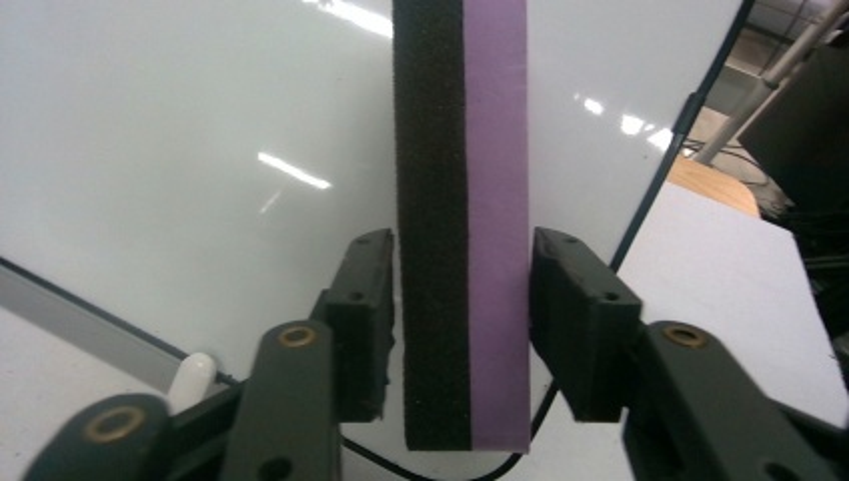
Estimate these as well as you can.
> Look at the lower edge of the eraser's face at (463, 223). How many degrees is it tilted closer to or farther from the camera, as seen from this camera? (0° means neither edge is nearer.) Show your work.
Normal (right, down, forward): x=0.02, y=0.11, z=-0.99
Result: Farther from the camera by 4 degrees.
